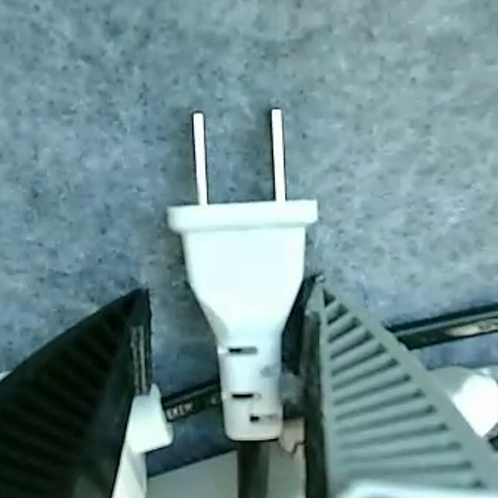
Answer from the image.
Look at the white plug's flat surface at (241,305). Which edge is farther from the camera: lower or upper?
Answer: the lower edge
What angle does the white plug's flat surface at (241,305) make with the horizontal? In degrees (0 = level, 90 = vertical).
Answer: 5°
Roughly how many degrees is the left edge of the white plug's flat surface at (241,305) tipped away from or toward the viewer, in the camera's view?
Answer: 0°
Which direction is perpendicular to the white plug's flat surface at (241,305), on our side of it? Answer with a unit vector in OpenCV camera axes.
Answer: x=0.01, y=0.29, z=-0.96
